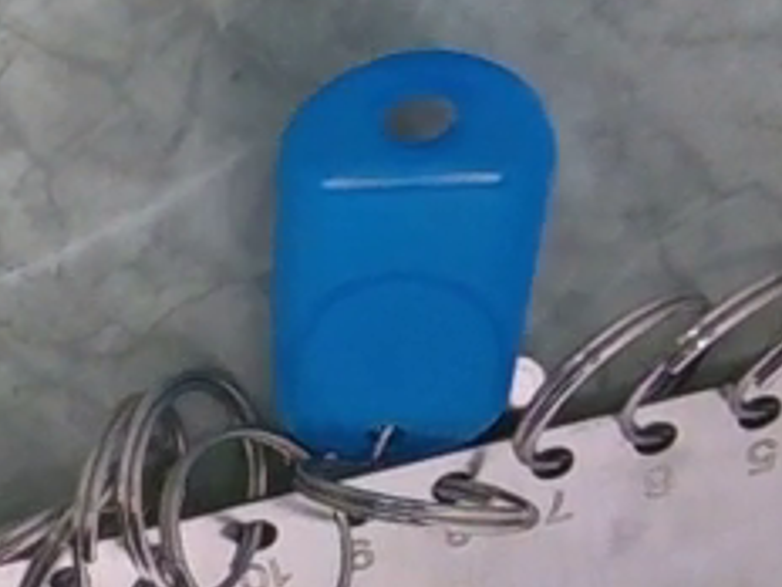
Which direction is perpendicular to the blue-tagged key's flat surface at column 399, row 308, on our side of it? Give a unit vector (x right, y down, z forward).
x=0.09, y=0.64, z=-0.77
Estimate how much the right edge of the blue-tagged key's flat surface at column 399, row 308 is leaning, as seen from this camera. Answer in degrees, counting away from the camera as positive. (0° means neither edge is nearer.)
7
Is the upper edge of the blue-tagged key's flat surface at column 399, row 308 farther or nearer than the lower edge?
Nearer
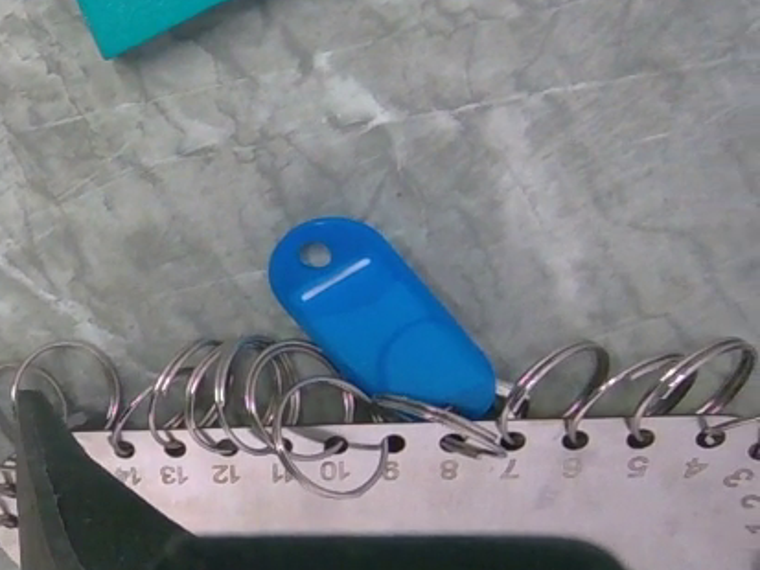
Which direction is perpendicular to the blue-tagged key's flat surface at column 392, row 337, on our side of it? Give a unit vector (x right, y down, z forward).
x=0.14, y=0.34, z=-0.93
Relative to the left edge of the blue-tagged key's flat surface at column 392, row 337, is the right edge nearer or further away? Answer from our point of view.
Further away
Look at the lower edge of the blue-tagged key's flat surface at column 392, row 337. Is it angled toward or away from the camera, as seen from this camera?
Away from the camera
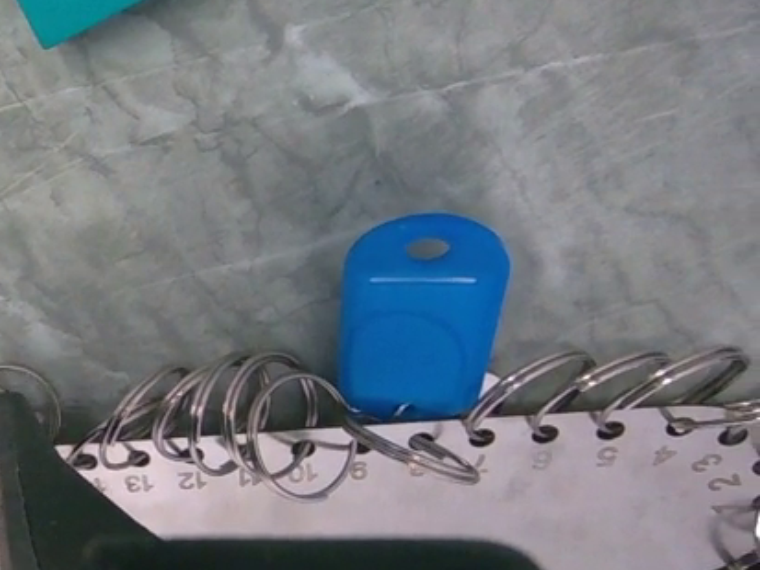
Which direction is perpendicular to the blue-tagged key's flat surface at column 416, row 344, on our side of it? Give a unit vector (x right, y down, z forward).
x=0.11, y=0.58, z=-0.81
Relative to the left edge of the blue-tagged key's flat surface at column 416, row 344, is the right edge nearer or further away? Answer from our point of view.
Further away
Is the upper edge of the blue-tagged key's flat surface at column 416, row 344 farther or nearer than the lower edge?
Nearer
